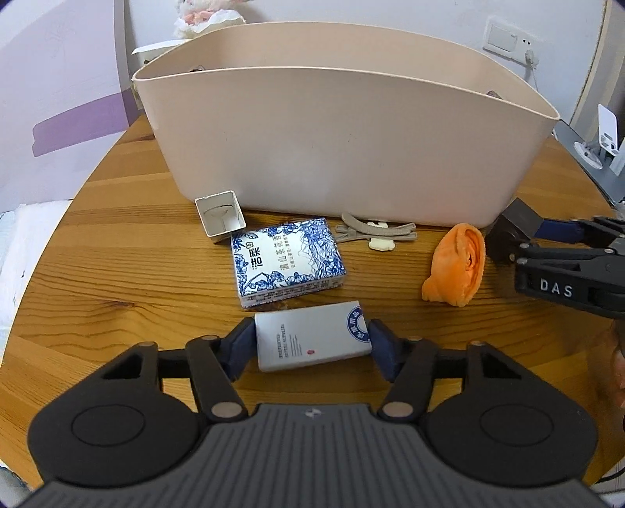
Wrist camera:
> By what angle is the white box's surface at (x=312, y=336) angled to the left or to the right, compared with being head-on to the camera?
0 degrees
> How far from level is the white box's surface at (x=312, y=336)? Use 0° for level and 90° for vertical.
5 degrees
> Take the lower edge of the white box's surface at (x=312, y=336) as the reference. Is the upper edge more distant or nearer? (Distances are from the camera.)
More distant
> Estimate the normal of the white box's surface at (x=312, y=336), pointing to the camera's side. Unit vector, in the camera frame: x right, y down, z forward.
(0.00, -0.53, -0.85)
